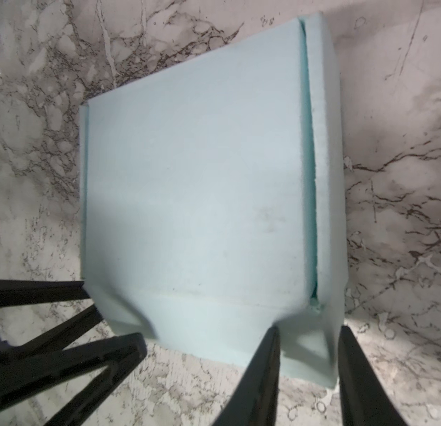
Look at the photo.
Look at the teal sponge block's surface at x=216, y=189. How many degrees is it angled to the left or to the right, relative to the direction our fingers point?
26° left
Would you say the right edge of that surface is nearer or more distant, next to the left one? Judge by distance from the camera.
Nearer
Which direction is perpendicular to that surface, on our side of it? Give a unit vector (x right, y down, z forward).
[-0.69, -0.01, -0.73]
